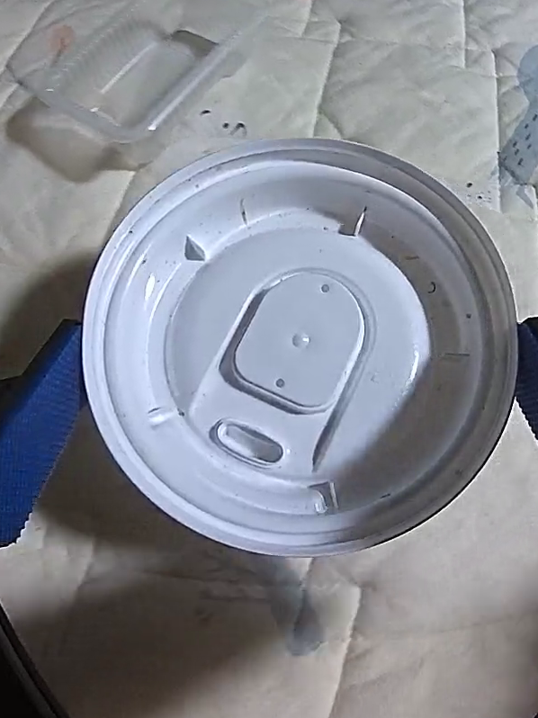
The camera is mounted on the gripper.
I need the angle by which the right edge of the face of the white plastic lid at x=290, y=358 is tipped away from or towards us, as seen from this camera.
away by 2 degrees
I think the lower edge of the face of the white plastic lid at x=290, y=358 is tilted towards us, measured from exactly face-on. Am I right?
yep
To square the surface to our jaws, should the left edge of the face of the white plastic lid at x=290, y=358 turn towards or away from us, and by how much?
turn it away from us by 2 degrees
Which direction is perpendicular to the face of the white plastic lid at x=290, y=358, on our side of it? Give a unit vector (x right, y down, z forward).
(-0.01, -0.20, -0.98)
